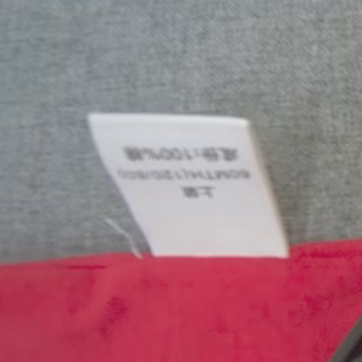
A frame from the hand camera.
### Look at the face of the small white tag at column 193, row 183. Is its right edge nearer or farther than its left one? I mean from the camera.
Nearer

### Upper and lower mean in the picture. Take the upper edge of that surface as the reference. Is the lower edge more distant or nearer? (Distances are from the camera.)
More distant

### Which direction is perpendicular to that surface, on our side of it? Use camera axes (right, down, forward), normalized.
(-0.32, 0.65, -0.69)

